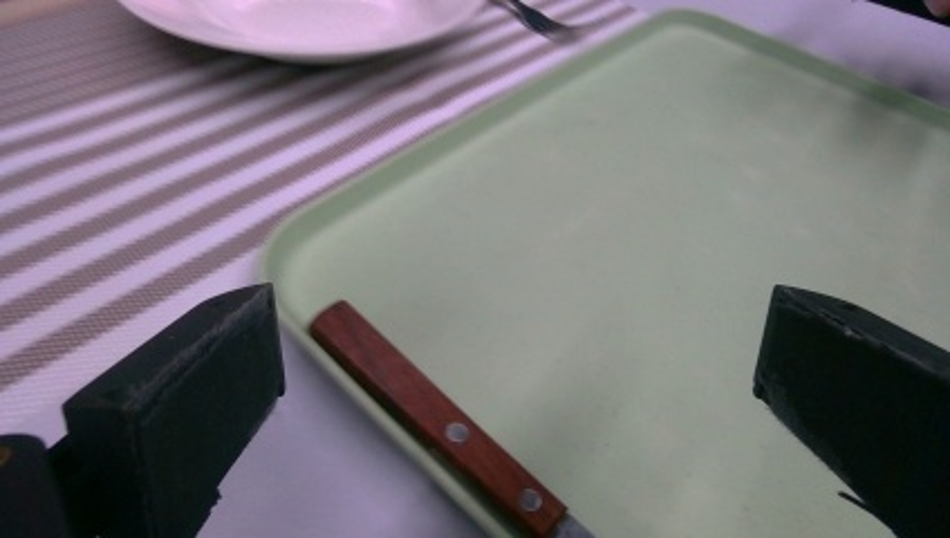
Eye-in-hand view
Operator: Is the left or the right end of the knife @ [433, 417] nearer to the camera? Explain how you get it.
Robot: Ends: right [555, 529]; left [320, 313]
Axis, left to right (right, down, forward): (0.76, 0.57, -0.32)
Result: Right
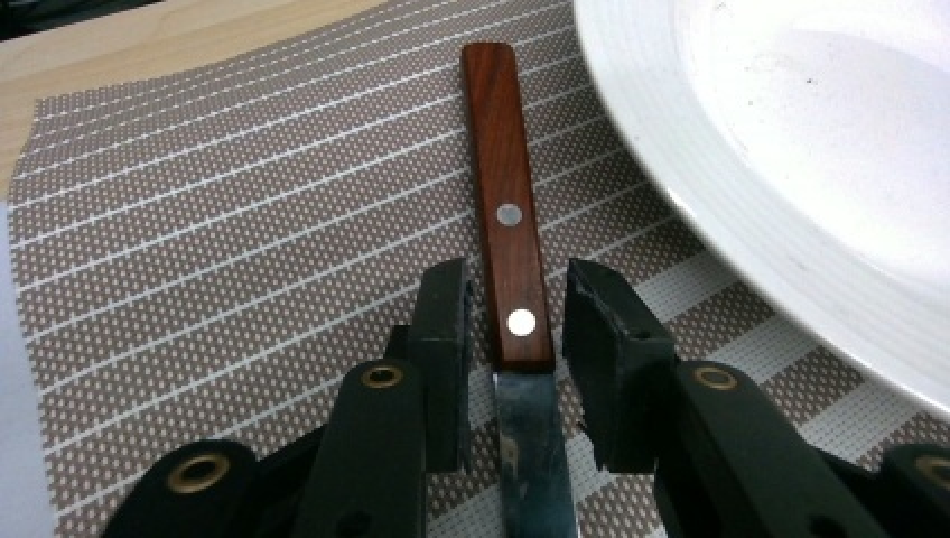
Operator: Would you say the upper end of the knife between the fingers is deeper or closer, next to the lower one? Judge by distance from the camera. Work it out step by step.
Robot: Ends: upper [485, 41]; lower [544, 537]
Axis, lower to upper (right, down, forward): (-0.08, -0.93, 0.36)
Result: Deeper
